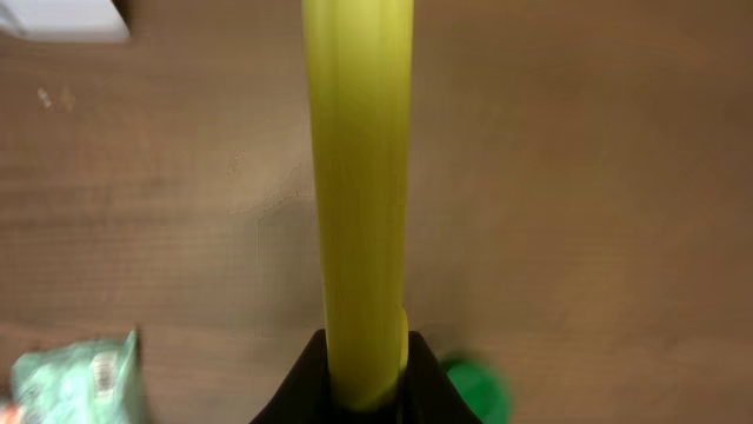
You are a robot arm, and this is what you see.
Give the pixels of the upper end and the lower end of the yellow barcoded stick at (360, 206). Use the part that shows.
(354, 0) and (366, 410)
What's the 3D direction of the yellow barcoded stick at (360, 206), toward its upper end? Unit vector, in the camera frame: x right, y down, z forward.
[-0.01, -0.94, -0.35]
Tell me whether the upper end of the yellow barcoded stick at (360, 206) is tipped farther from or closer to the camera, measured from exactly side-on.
Closer
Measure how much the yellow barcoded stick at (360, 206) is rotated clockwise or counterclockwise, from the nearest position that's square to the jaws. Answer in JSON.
{"direction": "CCW", "degrees": 1}
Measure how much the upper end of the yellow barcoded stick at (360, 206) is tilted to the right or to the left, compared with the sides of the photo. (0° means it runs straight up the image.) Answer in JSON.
{"direction": "left", "degrees": 2}
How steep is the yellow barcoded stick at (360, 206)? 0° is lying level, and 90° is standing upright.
19°
